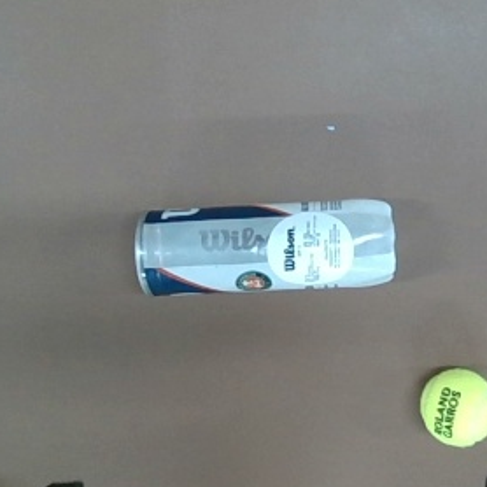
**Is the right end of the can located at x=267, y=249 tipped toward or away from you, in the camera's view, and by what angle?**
5° toward me

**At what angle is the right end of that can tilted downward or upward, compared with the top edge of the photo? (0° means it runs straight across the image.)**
2° upward

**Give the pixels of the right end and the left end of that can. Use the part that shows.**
x=395, y=245 and x=135, y=253

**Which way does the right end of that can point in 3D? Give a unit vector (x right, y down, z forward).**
[0.99, -0.03, -0.11]

